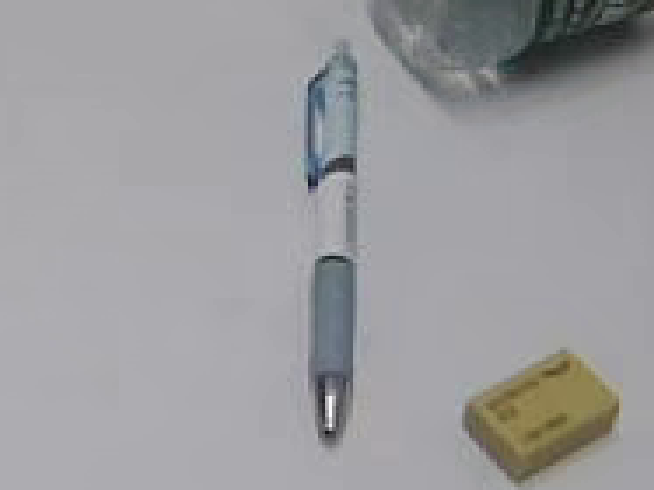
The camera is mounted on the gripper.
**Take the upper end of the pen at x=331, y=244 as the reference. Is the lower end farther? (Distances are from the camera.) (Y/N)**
N

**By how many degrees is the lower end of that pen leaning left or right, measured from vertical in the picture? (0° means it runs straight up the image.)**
0 degrees.

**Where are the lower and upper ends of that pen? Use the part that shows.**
x=332, y=442 and x=331, y=43

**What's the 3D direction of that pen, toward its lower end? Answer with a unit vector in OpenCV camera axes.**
(0.00, 0.71, -0.71)

